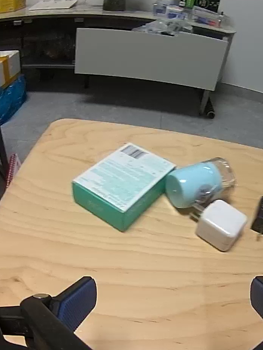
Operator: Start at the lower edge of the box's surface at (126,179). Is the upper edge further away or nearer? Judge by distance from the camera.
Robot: further away
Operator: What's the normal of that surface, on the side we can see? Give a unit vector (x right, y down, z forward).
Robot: (0.08, -0.77, -0.64)
